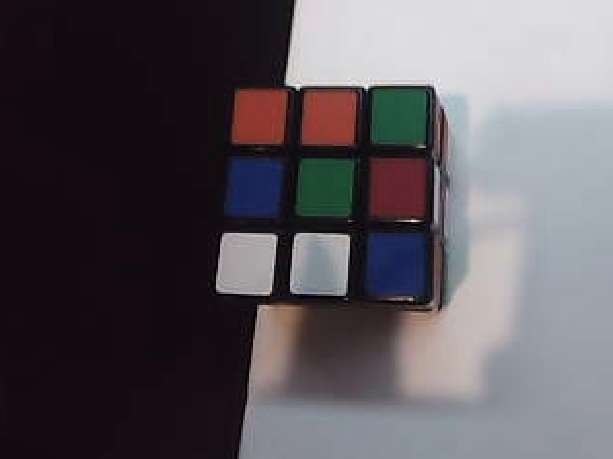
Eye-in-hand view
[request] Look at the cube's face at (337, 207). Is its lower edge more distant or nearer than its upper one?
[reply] Nearer.
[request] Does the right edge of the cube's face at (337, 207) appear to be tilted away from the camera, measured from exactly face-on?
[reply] No.
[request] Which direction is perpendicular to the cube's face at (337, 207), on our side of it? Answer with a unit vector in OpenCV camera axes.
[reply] x=-0.22, y=-0.12, z=-0.97
